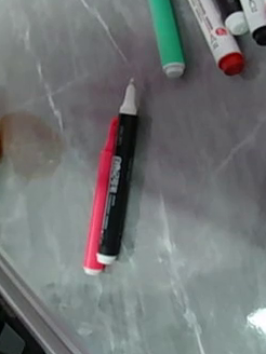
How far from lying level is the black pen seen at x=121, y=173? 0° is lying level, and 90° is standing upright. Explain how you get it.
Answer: Ends: upper x=133, y=80; lower x=107, y=265
Axis, lower to upper (right, down, forward): (0.14, -0.99, -0.10)
Up: (-0.78, -0.04, -0.63)
Result: 0°.
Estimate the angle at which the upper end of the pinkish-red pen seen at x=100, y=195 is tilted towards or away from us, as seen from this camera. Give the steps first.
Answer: Ends: upper x=113, y=116; lower x=87, y=274
Axis, lower to upper (right, down, forward): (0.17, -0.98, -0.08)
Result: Towards by 8°.
